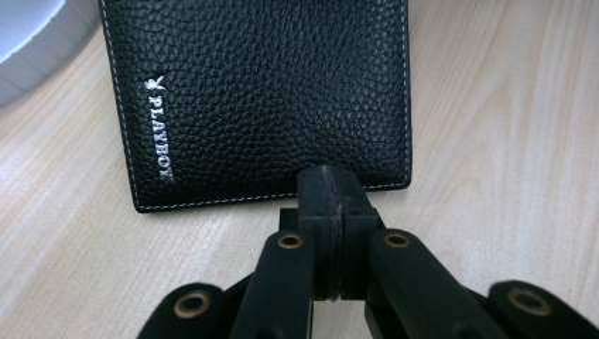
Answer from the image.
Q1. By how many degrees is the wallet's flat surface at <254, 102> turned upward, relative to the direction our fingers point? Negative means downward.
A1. 12

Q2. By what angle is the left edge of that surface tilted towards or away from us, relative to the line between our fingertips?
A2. 5° towards.

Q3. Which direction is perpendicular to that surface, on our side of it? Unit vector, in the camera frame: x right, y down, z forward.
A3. (0.08, 0.09, -0.99)

